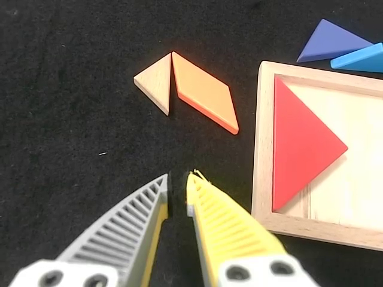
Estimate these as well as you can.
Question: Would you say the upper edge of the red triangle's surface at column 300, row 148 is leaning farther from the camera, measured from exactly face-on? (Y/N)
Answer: Y

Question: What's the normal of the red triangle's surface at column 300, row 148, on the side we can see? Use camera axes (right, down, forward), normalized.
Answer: (0.06, -0.38, -0.93)

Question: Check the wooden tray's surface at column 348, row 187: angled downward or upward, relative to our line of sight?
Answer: Up

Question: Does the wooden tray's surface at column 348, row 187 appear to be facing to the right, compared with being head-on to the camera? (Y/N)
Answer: Y

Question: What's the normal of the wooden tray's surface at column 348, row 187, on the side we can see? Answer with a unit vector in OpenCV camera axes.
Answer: (0.15, -0.35, -0.93)

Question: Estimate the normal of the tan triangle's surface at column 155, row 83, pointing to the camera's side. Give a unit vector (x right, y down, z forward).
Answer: (0.06, -0.36, -0.93)

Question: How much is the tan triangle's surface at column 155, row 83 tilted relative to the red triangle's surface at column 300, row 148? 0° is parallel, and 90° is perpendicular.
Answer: 1°

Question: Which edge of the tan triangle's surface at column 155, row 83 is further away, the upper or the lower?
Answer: Upper

